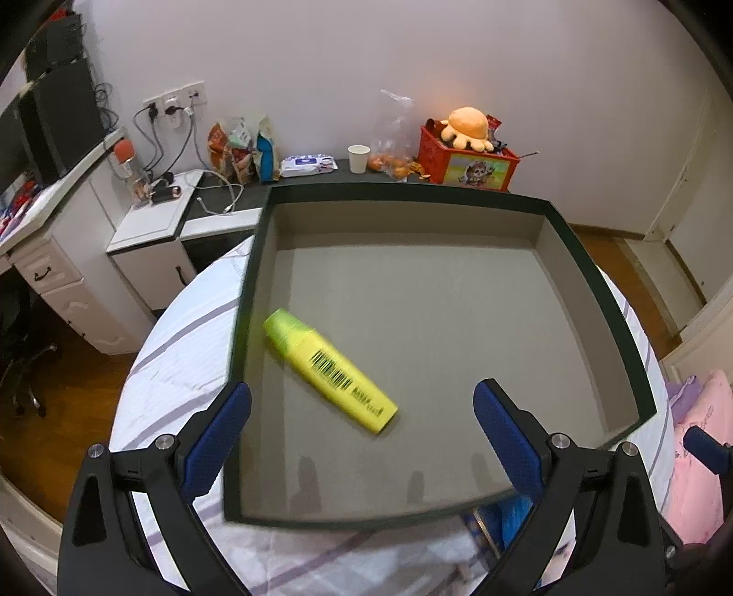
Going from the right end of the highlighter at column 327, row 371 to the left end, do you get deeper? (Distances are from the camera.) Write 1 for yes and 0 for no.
1
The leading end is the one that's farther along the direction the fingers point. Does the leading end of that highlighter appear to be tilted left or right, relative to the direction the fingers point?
Left.
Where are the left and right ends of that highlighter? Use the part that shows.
column 268, row 316 and column 389, row 422
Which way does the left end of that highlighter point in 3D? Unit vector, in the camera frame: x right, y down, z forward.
[-0.76, -0.58, 0.28]
